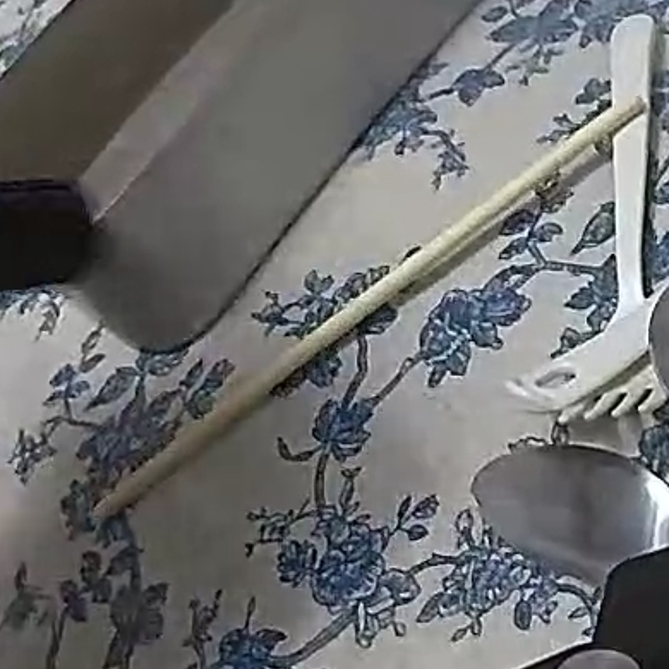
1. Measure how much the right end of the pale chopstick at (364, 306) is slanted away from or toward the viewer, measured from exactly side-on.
5 degrees toward
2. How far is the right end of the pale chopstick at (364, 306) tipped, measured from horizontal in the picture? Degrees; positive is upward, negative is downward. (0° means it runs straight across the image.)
37
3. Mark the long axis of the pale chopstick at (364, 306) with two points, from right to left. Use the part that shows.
(645, 102) and (96, 518)
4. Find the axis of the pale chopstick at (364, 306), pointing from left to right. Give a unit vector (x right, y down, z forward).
(0.80, -0.59, -0.11)
